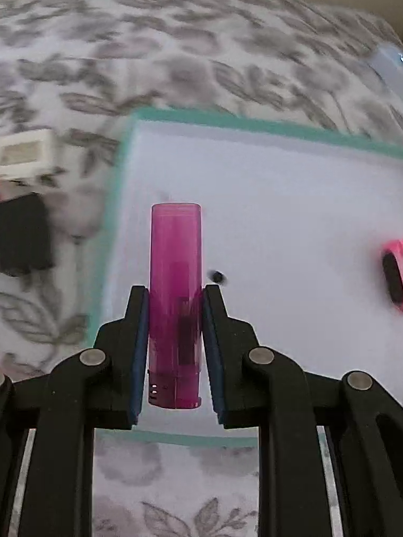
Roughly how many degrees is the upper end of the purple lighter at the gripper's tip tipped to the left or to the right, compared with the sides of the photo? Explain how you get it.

Ends: upper column 175, row 203; lower column 173, row 408
Result: 1 degree right

